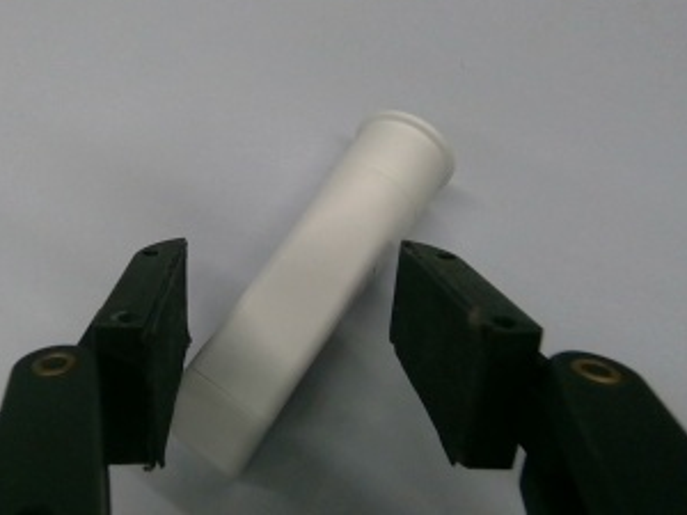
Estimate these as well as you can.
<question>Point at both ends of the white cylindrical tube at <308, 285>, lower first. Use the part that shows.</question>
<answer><191, 448> and <425, 121></answer>
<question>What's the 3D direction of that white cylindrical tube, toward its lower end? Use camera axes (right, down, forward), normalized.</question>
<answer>x=-0.52, y=0.75, z=-0.42</answer>
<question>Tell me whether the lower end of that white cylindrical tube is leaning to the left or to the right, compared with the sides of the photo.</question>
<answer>to the left</answer>
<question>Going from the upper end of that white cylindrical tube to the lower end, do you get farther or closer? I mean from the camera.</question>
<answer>closer</answer>
